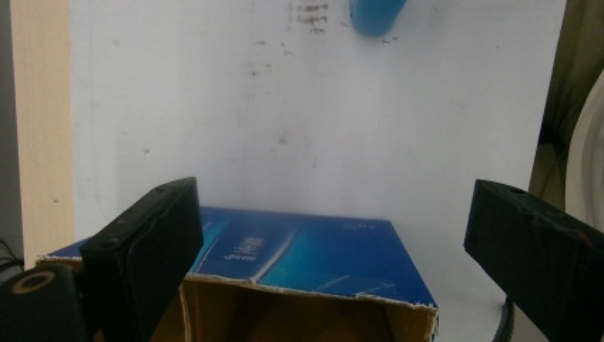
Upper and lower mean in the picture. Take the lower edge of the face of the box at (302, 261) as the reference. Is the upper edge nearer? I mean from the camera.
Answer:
no
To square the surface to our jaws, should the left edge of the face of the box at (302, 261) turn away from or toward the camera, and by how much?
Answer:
turn it away from the camera by 4 degrees
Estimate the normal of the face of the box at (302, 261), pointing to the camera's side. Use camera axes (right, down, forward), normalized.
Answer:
[0.06, -0.99, -0.14]
